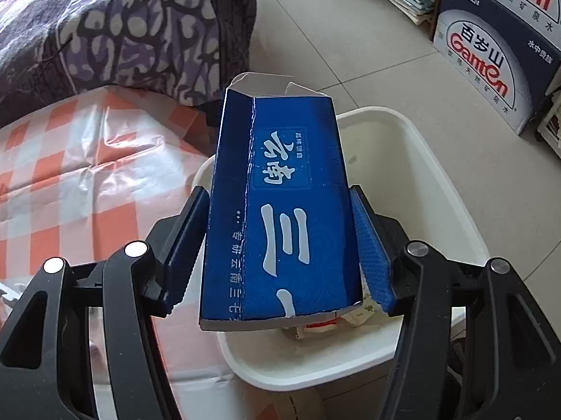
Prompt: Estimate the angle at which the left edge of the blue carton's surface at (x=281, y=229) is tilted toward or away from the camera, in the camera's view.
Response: 4 deg toward.

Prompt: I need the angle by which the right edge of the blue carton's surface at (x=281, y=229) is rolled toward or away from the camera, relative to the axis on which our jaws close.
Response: 3 deg away.

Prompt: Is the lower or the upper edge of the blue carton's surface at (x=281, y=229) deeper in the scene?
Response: Upper.

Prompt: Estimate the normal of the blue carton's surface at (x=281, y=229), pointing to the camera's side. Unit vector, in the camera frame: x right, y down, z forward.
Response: [0.06, -0.38, -0.92]

